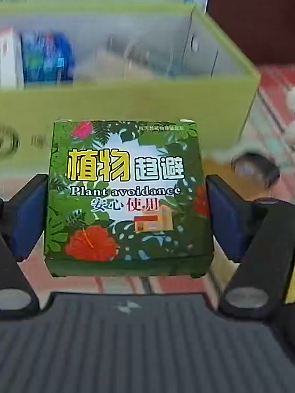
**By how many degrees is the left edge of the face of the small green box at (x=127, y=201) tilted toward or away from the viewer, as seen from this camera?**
3 degrees toward the viewer

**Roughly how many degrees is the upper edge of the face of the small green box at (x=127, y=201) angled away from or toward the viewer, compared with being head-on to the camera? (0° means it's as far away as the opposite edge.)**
24 degrees away from the viewer

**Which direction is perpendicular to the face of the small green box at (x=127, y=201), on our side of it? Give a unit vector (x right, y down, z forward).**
[0.09, -0.42, -0.90]

